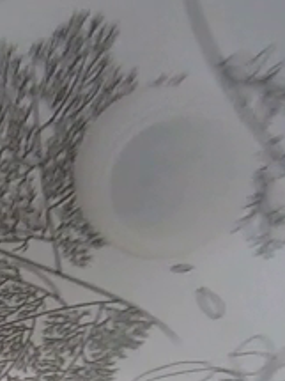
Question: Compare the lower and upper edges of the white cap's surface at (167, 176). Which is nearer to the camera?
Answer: Upper.

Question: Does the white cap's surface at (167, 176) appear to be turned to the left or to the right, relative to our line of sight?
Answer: Right.

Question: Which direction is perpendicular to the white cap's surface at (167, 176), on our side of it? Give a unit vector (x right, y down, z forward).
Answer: (0.27, 0.23, -0.93)

